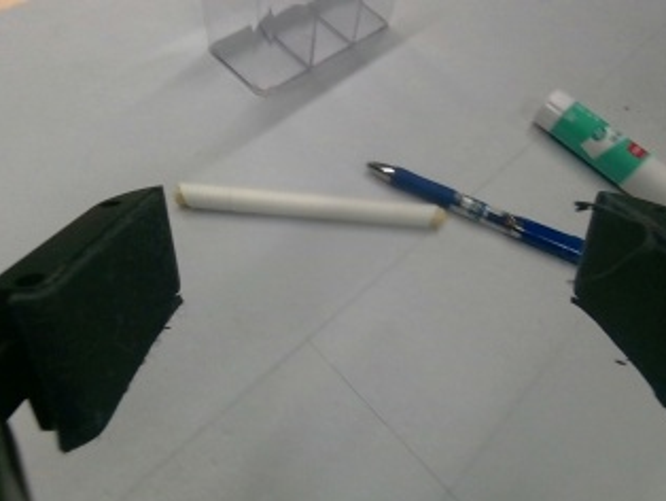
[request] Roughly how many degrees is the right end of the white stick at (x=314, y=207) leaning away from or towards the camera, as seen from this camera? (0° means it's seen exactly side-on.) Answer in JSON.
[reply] {"direction": "none", "degrees": 0}
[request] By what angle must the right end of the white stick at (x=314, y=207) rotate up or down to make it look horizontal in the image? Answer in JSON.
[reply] {"turn": "up", "degrees": 5}
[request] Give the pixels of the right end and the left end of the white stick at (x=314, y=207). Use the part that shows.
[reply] (x=446, y=219) and (x=177, y=194)
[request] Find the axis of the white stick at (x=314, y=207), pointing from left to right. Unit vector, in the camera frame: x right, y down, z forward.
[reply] [1.00, 0.08, 0.04]
